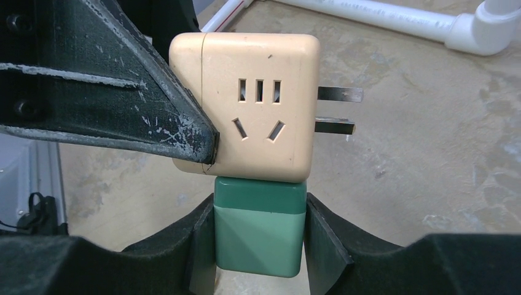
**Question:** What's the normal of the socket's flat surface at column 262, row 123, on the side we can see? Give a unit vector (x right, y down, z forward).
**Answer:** (-0.14, 0.16, -0.98)

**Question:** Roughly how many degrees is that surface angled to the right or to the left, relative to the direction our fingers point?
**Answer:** 9 degrees left.

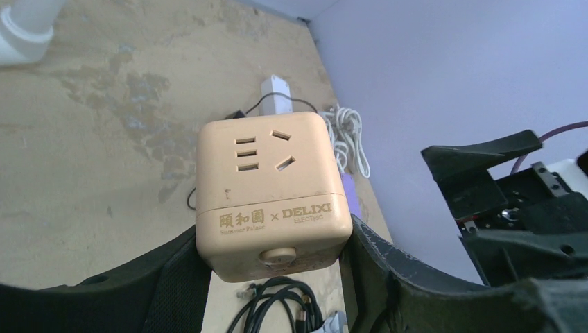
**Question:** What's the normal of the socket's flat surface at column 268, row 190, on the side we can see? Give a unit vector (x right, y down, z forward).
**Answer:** (0.03, -0.50, -0.86)

